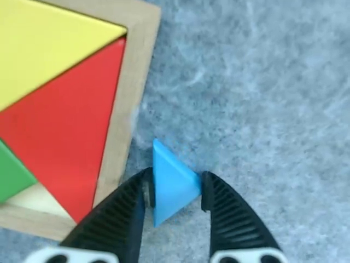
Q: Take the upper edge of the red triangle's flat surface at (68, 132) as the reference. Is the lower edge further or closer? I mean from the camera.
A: Further
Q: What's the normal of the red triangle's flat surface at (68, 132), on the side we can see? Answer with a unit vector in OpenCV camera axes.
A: x=-0.02, y=0.38, z=-0.93
